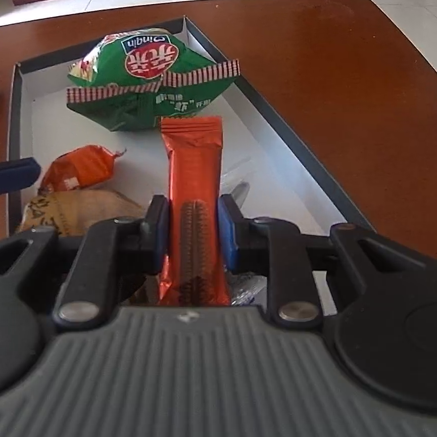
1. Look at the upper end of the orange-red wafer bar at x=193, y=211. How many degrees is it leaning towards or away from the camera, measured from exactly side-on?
37 deg away
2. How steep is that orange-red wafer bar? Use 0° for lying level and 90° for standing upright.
1 deg
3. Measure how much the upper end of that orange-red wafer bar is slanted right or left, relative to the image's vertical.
1 deg right
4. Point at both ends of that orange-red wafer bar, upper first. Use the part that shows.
x=195, y=116 and x=191, y=306
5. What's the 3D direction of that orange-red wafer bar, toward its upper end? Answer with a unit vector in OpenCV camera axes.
x=-0.03, y=-0.84, z=0.55
